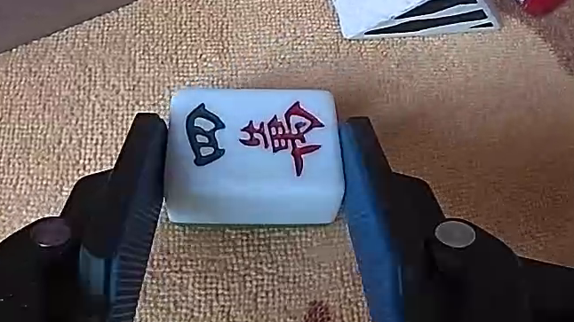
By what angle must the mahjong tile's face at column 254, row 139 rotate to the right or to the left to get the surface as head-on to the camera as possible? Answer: Turn it to the left by 5°.
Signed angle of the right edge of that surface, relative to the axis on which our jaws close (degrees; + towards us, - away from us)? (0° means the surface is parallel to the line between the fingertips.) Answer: -3
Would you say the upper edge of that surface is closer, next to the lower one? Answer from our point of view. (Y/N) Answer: N
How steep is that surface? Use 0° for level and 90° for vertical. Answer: 3°.
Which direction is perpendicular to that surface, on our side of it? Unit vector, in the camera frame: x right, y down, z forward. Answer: (0.13, -0.39, -0.91)
